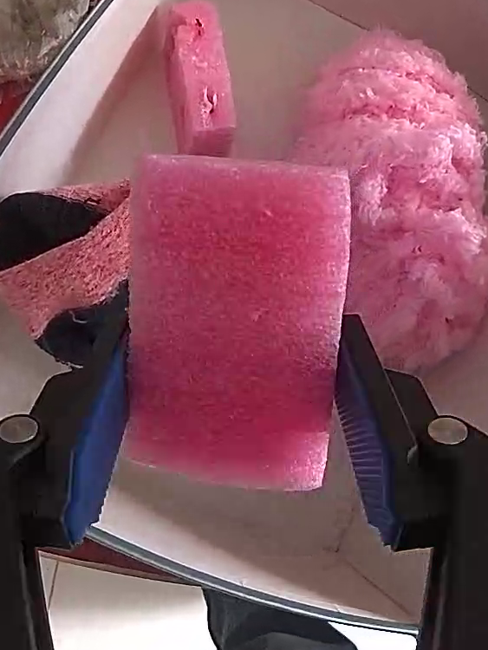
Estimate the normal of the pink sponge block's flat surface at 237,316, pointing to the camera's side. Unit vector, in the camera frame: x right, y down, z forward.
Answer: x=-0.08, y=0.32, z=-0.94
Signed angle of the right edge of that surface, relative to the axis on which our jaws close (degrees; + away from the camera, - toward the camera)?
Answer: -6
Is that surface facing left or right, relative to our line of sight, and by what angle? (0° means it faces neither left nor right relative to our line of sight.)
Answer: Left by 6 degrees
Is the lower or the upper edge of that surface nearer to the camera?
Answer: Upper
